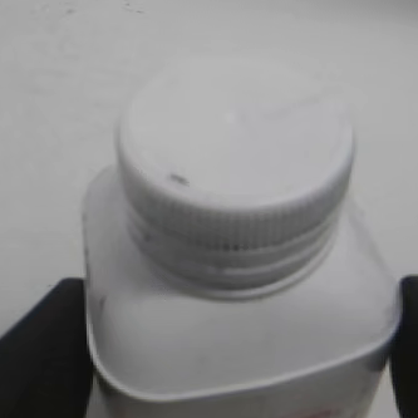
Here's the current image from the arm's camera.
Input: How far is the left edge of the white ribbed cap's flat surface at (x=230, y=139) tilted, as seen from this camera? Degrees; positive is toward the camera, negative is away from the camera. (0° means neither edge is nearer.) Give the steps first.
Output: Normal (right, down, forward): x=0.00, y=-0.65, z=-0.76
Result: 2
